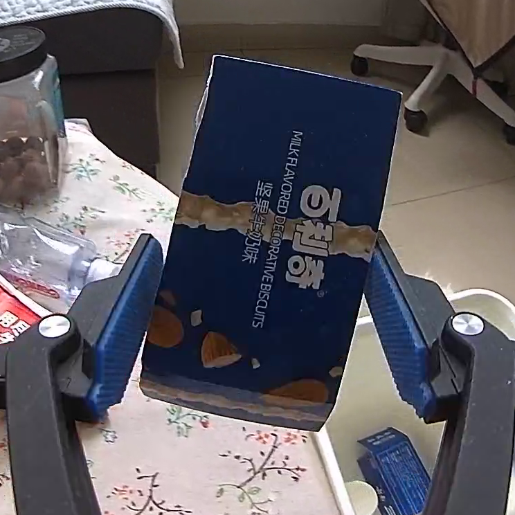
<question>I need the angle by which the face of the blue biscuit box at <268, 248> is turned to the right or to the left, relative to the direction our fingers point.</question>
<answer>3 deg to the left</answer>
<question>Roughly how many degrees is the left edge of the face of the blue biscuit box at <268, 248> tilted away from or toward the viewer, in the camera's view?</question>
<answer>1 deg away from the viewer</answer>
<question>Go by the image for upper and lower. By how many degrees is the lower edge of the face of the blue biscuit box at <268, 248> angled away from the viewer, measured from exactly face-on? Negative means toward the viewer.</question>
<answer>2</answer>
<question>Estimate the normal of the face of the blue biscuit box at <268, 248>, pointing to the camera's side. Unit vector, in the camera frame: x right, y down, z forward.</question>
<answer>x=-0.05, y=0.05, z=-1.00</answer>
